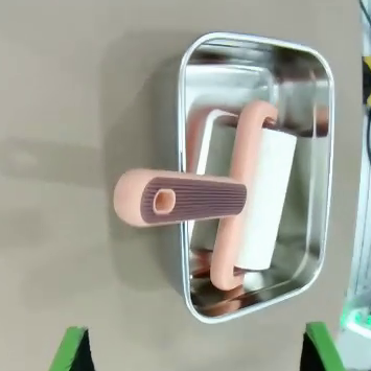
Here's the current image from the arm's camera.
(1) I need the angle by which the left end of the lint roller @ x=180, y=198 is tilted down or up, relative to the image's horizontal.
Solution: Up by 2°.
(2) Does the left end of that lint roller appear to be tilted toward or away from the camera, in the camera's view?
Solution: Toward the camera.
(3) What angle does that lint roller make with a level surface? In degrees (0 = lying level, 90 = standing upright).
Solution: 27°.
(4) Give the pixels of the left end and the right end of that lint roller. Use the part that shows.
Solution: x=114, y=196 and x=246, y=200
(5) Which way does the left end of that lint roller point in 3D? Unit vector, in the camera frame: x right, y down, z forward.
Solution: (-0.55, -0.05, -0.83)
